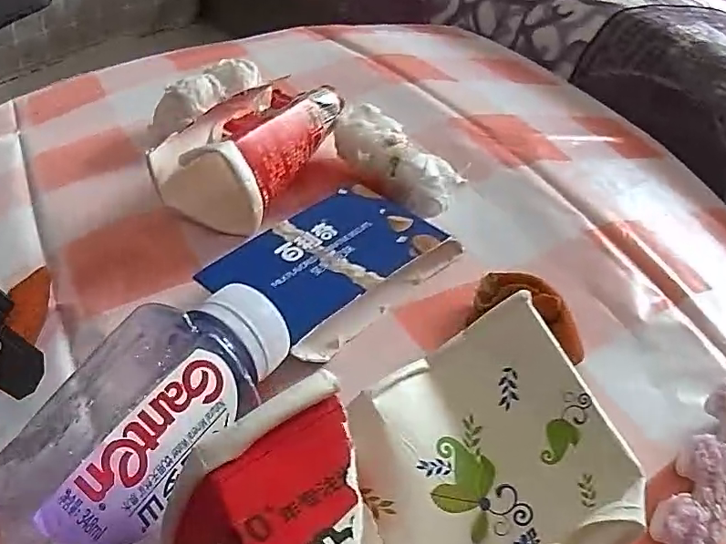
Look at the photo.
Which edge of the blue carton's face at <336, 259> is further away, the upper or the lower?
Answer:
Upper
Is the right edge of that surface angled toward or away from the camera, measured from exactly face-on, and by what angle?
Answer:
Away by 3°
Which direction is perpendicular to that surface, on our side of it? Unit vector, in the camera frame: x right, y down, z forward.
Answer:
[0.08, -0.74, -0.67]
